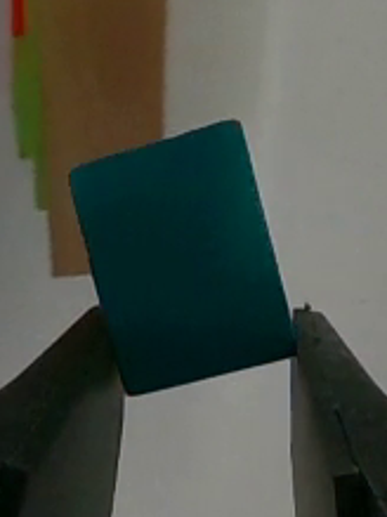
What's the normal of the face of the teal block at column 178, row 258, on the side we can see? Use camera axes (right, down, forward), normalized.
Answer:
x=0.02, y=0.17, z=-0.98
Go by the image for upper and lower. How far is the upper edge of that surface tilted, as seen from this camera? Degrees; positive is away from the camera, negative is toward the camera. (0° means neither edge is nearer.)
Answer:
-10
